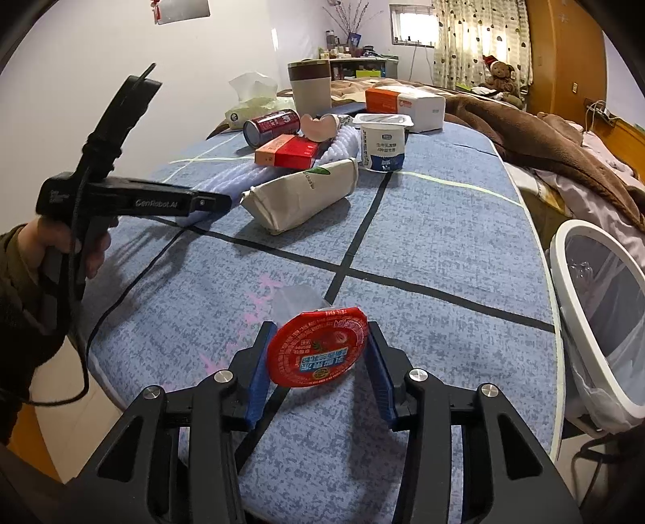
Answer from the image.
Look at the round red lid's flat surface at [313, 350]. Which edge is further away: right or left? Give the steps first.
Normal (right, down, forward): (0.34, 0.35, -0.87)
Result: the right edge

